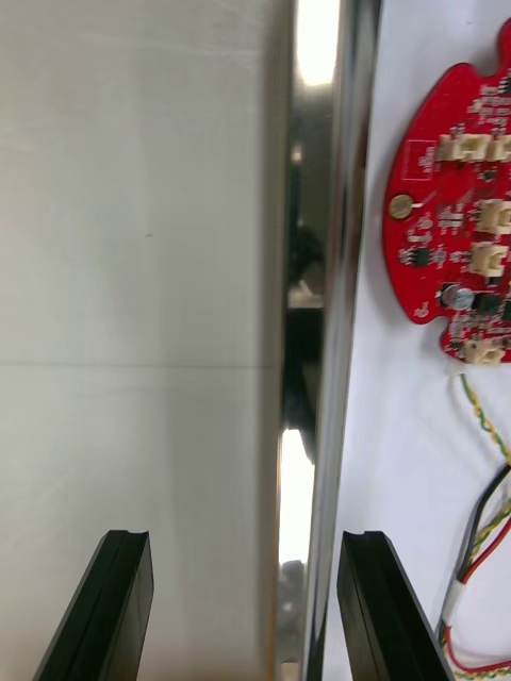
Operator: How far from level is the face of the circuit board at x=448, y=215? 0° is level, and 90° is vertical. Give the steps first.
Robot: Normal (right, down, forward): x=-0.05, y=0.25, z=-0.97
Up: x=-0.01, y=0.35, z=-0.94
Result: 6°.
